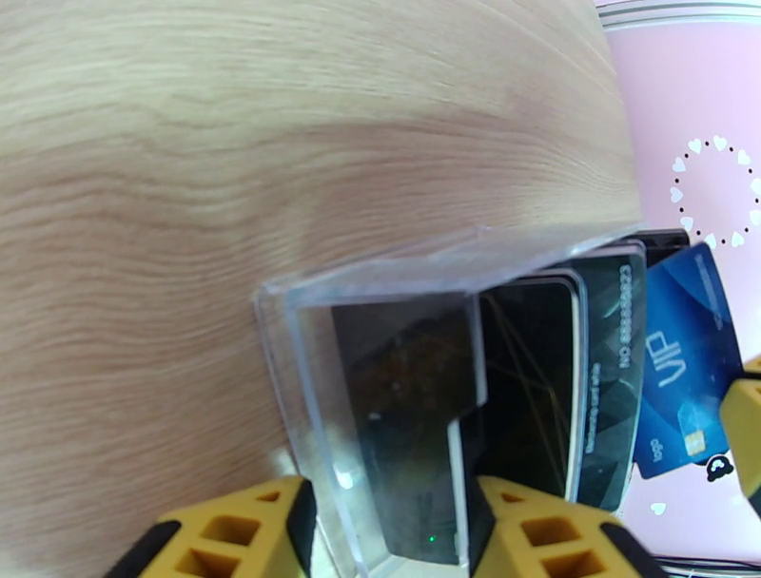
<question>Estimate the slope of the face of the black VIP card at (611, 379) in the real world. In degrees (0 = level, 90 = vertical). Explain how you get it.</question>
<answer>Normal (right, down, forward): (-0.14, 0.19, -0.97)
Up: (0.69, 0.03, -0.73)
Result: 52 degrees</answer>
